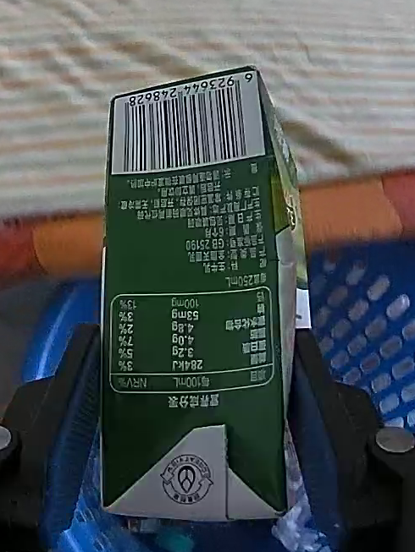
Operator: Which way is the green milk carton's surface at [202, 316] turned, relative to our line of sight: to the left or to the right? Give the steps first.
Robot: Normal (right, down, forward): [-0.18, -0.21, -0.96]
Result: left
